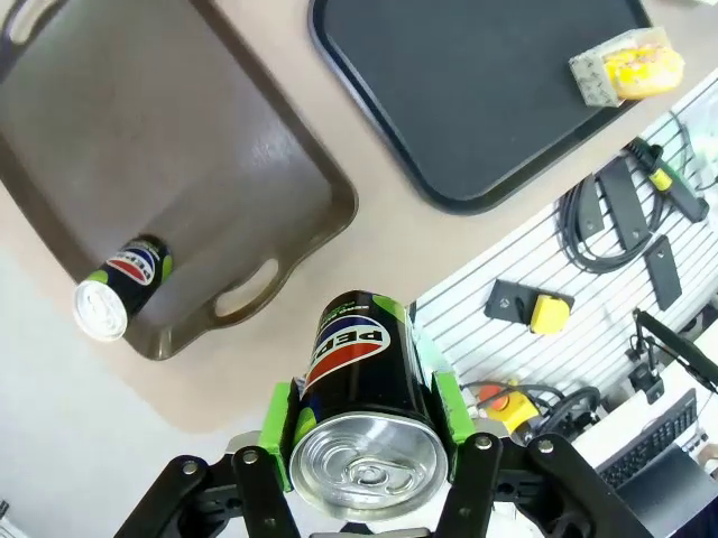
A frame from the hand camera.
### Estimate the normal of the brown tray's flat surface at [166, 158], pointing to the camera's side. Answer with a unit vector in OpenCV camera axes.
x=0.08, y=0.37, z=-0.93

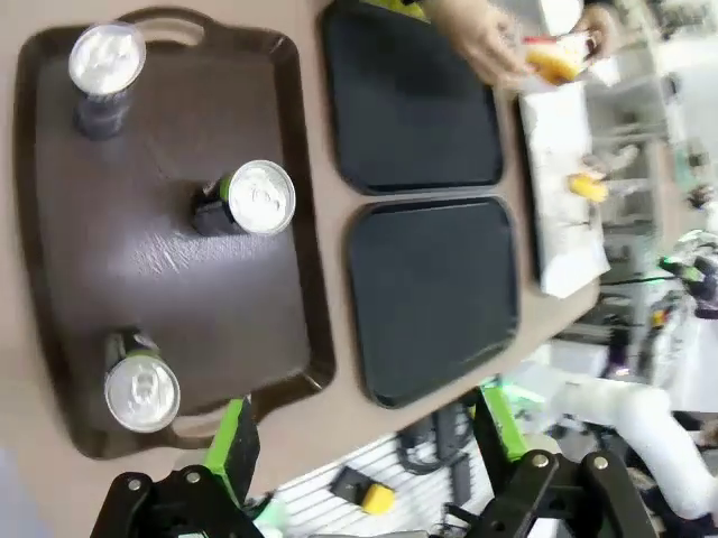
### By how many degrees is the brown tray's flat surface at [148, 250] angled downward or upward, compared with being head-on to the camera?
0°

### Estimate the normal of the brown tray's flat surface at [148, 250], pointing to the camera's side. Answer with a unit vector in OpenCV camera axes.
x=0.59, y=0.04, z=-0.81

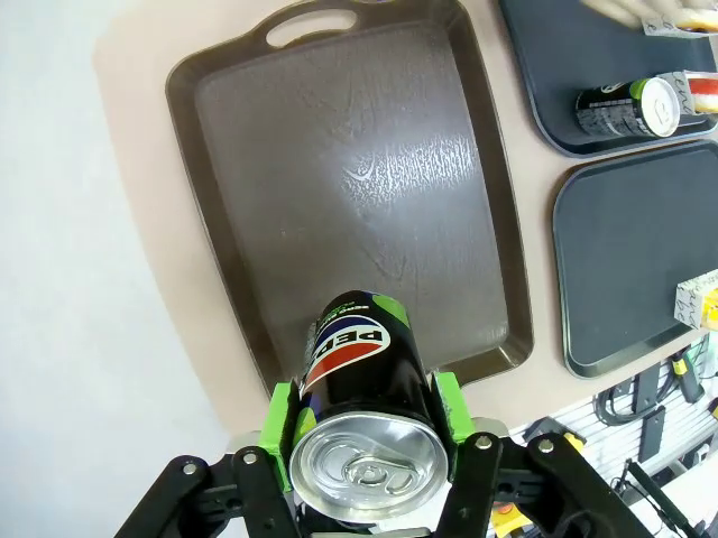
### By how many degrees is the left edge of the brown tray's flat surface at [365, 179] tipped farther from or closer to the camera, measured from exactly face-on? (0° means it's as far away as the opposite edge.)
closer by 5°

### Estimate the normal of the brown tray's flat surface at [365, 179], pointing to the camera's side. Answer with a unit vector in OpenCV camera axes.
x=0.07, y=0.26, z=-0.96

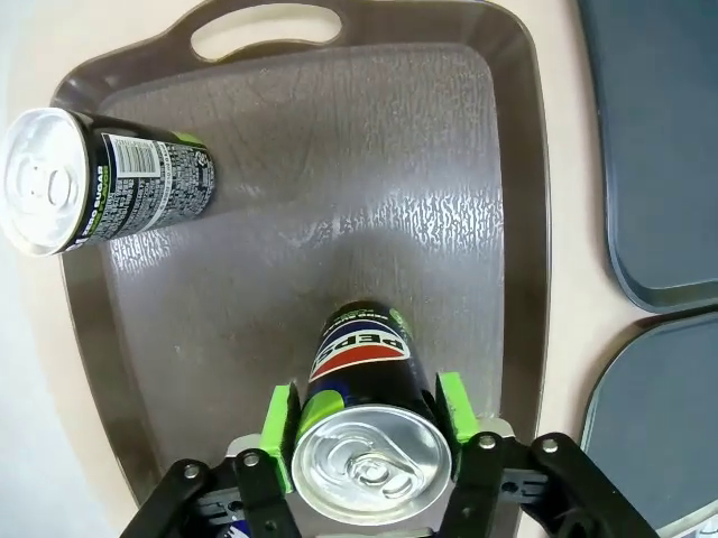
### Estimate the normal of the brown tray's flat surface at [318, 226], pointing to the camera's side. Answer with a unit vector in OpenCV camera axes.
x=-0.03, y=0.20, z=-0.98

